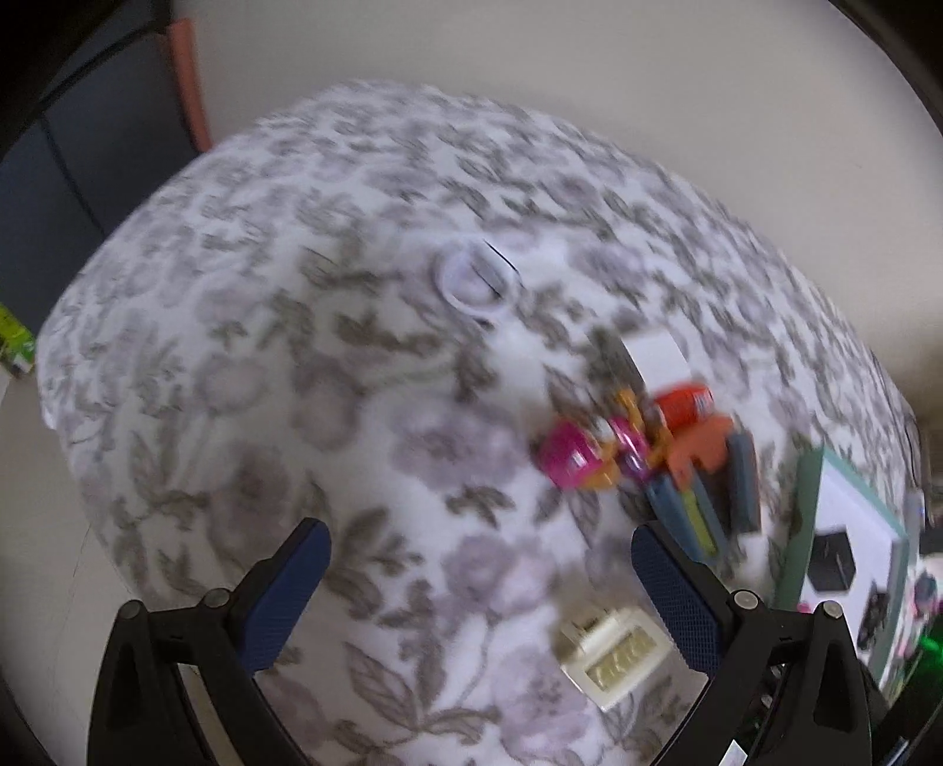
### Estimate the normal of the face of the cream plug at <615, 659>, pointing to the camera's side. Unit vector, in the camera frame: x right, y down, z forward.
[-0.07, -0.67, -0.74]

